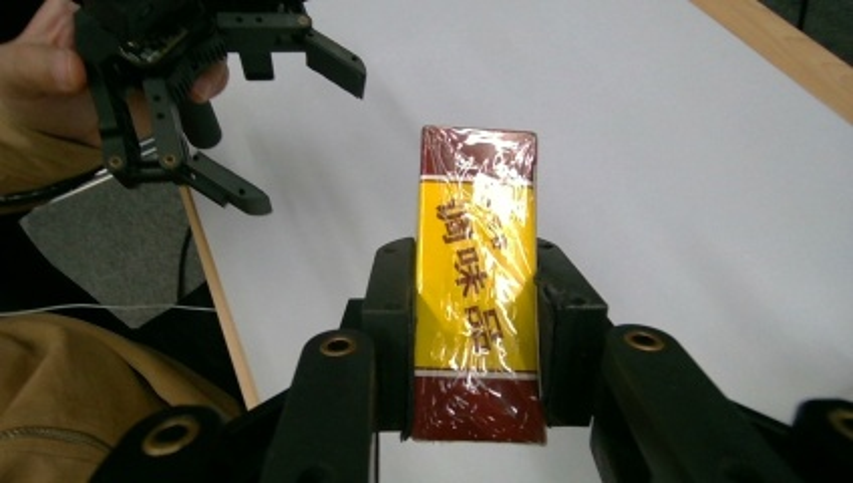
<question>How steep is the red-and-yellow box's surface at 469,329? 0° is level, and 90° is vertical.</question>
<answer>11°</answer>
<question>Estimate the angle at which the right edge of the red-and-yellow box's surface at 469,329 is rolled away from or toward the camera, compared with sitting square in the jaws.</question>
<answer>0°</answer>
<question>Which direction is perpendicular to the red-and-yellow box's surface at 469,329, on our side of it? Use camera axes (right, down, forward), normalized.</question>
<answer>(0.01, -0.27, -0.96)</answer>
